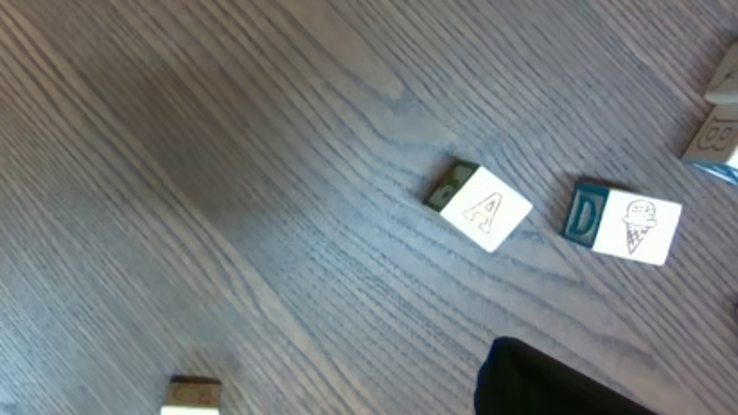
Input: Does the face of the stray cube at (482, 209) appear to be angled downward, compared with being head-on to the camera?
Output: yes
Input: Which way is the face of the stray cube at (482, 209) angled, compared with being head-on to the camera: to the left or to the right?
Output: to the right
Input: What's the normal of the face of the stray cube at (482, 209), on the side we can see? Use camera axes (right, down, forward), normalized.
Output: [0.16, 0.15, -0.97]
